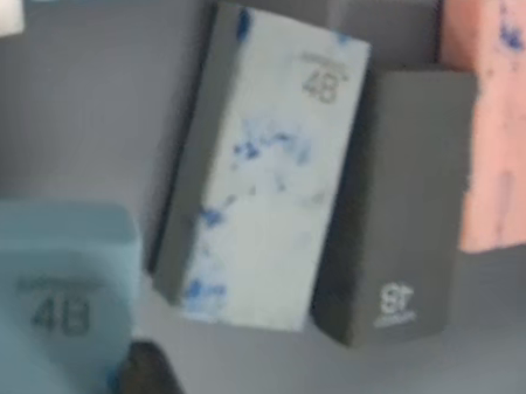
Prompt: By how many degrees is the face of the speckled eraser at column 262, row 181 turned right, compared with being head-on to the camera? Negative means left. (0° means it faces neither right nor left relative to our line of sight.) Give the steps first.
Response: Normal (right, down, forward): x=0.62, y=0.30, z=-0.73
Result: 40

